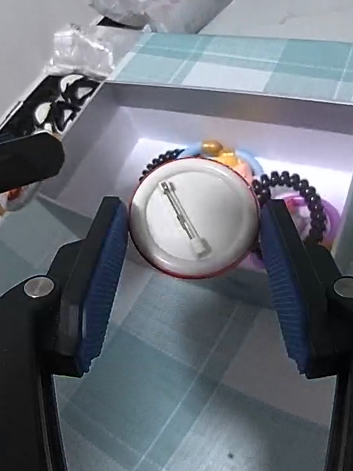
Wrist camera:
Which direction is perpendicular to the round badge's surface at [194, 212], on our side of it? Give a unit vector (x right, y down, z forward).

x=-0.07, y=0.01, z=-1.00

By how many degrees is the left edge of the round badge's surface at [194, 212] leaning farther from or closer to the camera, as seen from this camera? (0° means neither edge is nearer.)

2 degrees farther from the camera.

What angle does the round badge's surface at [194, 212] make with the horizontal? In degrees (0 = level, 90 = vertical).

33 degrees.

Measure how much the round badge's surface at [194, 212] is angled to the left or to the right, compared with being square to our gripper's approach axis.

2 degrees to the left.

